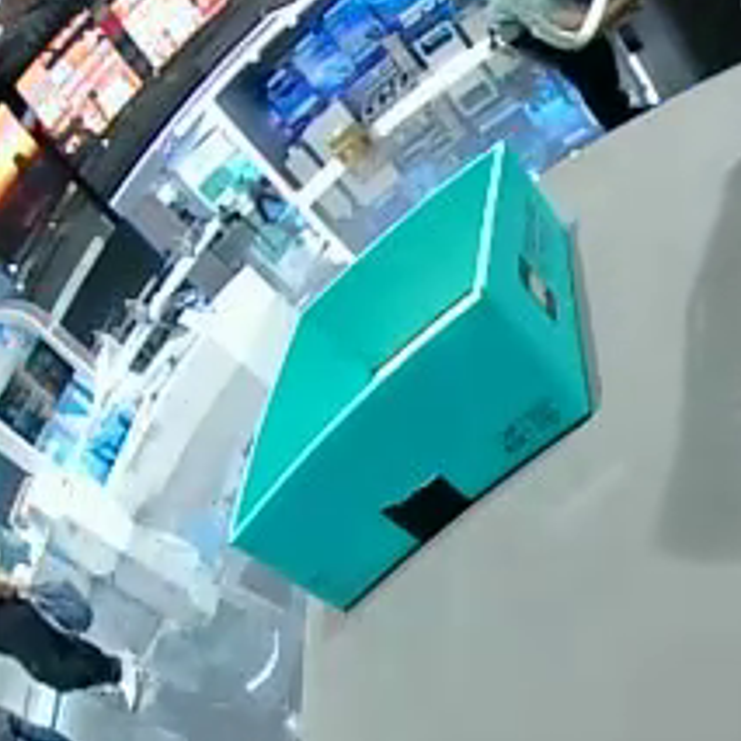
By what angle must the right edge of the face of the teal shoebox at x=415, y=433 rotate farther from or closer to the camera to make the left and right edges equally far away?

turn it farther from the camera by 1 degree

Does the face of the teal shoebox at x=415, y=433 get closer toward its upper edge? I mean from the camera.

yes

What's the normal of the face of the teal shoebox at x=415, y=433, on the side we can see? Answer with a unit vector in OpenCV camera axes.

[-0.08, 0.52, -0.85]

